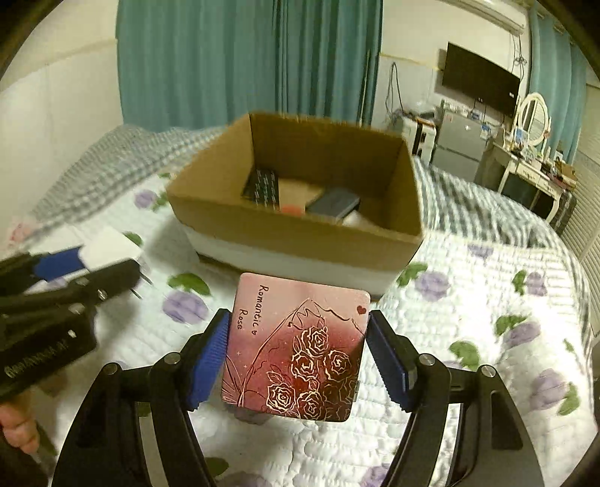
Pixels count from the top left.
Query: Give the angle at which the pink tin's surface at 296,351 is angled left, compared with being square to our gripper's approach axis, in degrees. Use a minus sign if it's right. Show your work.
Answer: Normal (right, down, forward): [0.02, -0.38, -0.93]
Fingers: [0.00, -0.22, 0.98]
Result: -1
